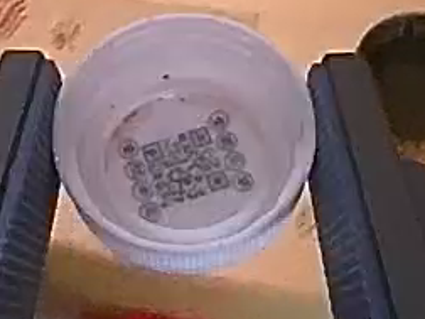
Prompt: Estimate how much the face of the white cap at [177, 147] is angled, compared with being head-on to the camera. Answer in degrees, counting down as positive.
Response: 1

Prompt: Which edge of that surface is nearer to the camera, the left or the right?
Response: The right edge.

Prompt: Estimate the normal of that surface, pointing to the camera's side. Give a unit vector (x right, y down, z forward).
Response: (-0.11, 0.03, -0.99)

